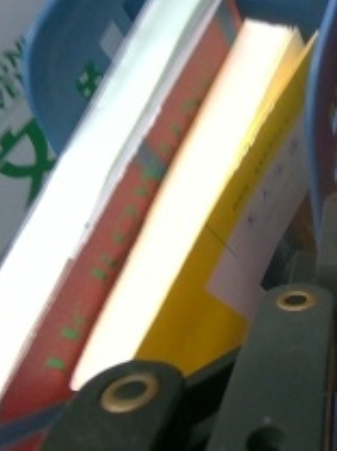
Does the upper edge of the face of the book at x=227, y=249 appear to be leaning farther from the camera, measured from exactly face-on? No
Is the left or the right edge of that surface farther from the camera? The right edge
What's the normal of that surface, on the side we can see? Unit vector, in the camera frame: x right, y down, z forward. [0.76, 0.31, -0.57]
